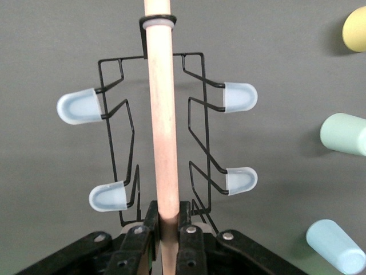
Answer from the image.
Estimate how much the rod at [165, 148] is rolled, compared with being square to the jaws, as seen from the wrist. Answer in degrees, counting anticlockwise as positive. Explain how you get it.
Ends: lower [171, 274]; upper [159, 25]
Axis, upper to lower (right, down, forward): (0.03, 0.98, 0.20)
Fingers: (0.01, -0.08, 1.00)
Result: 1
